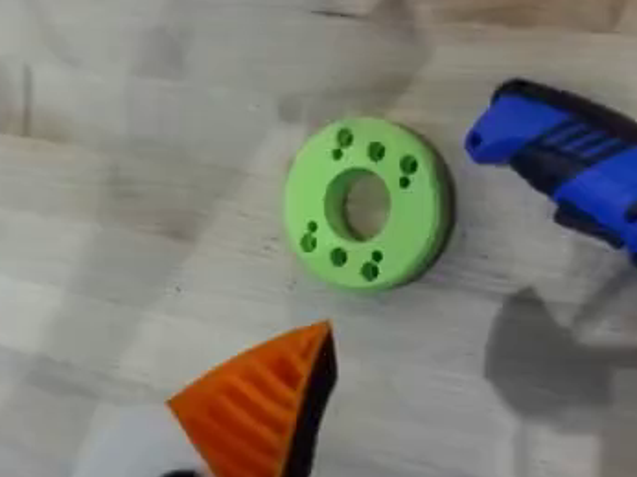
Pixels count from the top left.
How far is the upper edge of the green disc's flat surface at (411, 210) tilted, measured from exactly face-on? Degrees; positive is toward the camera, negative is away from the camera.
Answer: -5
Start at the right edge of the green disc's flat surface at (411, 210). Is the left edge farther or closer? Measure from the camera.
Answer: Farther
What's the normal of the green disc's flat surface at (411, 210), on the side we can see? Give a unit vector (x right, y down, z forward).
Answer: [-0.50, -0.03, -0.86]
